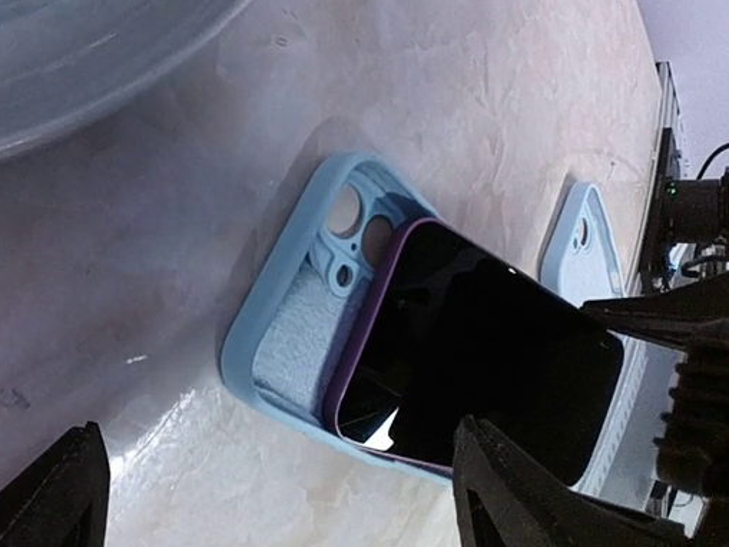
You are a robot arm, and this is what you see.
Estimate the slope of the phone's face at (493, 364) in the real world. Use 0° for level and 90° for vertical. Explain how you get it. Normal (right, down, forward): [0.45, 0.01, -0.89]
Up: [0.71, 0.09, -0.69]
Result: 20°
